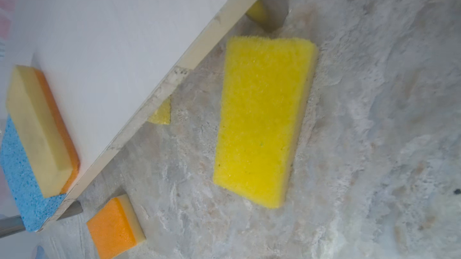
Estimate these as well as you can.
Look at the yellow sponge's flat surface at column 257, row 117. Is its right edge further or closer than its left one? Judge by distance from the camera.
Closer.
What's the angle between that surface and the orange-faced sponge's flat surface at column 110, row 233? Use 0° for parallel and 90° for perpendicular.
1 degree.
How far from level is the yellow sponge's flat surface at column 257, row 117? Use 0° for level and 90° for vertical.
2 degrees.
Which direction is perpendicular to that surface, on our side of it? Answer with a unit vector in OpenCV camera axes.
[-0.56, 0.01, -0.83]
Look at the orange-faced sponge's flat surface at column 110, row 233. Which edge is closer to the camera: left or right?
Right.
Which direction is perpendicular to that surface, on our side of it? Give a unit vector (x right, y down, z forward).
[-0.58, 0.02, -0.81]
